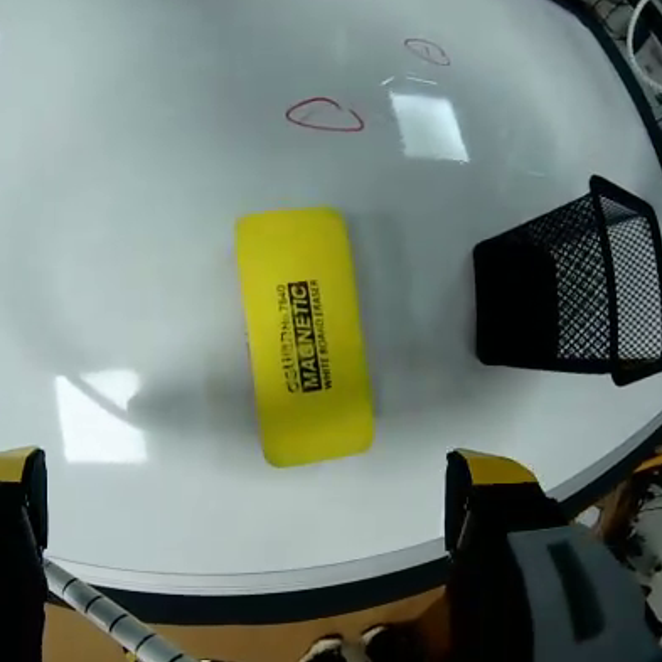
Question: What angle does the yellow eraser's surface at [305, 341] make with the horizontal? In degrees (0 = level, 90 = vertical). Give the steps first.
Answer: Normal (right, down, forward): x=0.22, y=-0.04, z=-0.97
Up: x=0.23, y=-0.03, z=-0.97
Result: 1°

